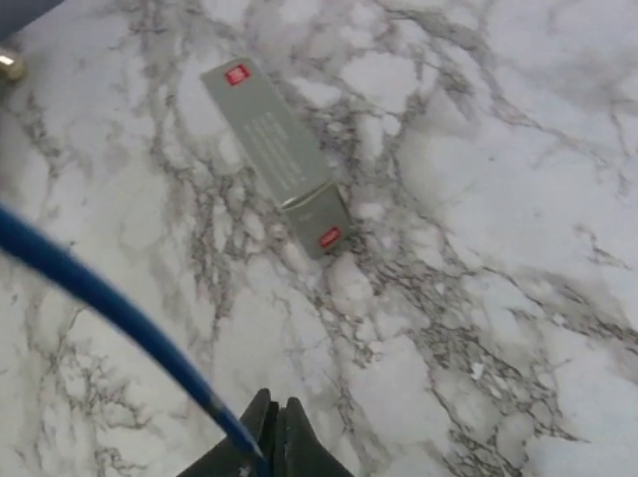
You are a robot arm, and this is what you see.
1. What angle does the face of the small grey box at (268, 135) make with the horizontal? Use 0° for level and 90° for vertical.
1°
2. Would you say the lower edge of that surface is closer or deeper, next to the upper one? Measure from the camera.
closer
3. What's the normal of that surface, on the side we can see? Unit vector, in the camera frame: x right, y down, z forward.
x=-0.22, y=-0.51, z=-0.83
